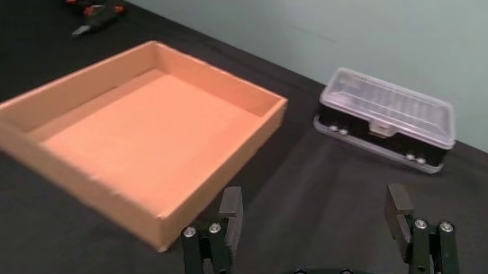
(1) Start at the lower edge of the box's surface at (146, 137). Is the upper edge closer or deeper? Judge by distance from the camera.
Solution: Deeper.
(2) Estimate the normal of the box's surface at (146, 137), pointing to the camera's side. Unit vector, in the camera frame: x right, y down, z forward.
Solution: (0.13, -0.74, -0.66)
